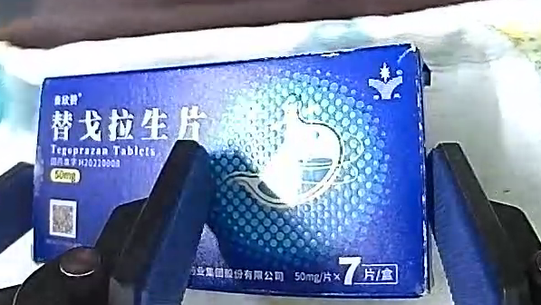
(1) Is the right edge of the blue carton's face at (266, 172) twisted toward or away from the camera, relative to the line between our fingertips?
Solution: Toward
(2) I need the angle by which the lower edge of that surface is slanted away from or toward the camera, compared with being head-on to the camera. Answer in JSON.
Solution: {"direction": "toward", "degrees": 1}
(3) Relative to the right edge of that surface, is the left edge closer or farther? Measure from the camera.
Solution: Farther
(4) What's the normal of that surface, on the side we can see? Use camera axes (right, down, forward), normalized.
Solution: [-0.33, -0.05, -0.94]
